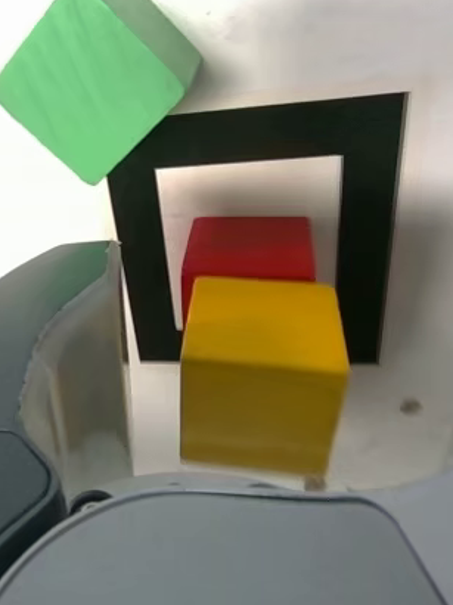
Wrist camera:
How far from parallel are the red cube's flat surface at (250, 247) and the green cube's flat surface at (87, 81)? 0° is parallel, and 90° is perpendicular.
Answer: 88 deg
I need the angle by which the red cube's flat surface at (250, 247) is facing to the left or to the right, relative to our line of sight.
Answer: 4 deg right
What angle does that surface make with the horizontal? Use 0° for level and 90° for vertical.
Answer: 88 deg
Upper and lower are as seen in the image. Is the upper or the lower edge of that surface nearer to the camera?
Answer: lower
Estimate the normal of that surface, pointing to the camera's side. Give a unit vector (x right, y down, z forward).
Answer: (0.02, -0.84, -0.54)
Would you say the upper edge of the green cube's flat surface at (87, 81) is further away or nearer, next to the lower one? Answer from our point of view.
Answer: nearer
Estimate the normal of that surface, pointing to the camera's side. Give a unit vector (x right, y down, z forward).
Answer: (-0.05, 0.57, -0.82)
